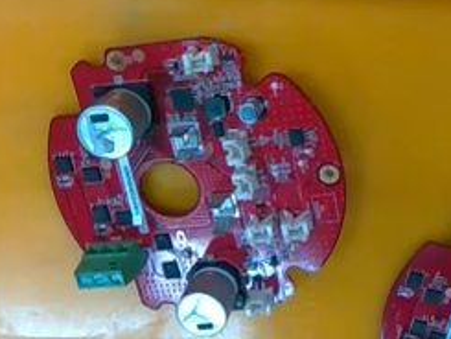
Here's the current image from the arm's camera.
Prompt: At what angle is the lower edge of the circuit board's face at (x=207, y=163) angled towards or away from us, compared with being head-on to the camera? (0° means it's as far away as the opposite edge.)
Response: away by 27°

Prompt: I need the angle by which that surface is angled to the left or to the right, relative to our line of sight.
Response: left by 18°

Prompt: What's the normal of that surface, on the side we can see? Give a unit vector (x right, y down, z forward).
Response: [-0.26, 0.45, -0.86]

